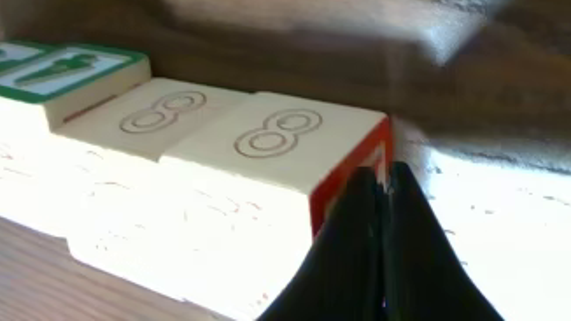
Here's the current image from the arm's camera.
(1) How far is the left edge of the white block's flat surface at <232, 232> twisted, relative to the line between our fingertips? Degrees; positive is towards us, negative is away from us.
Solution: -23
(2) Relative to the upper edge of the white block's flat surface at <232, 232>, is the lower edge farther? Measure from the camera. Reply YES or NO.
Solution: YES
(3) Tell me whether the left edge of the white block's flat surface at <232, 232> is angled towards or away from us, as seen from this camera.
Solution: away
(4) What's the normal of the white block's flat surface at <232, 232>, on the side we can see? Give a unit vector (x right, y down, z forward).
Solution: x=-0.51, y=0.46, z=-0.72
